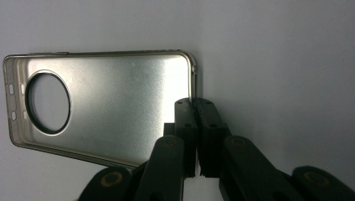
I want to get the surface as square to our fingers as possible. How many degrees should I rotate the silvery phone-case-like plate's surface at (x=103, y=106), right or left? turn it right by 21°
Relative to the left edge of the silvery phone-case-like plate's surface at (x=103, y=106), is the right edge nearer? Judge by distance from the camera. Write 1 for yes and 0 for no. 1
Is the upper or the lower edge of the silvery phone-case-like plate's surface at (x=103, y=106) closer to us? upper
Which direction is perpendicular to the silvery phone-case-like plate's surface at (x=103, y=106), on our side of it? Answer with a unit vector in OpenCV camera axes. (-0.36, 0.13, -0.92)
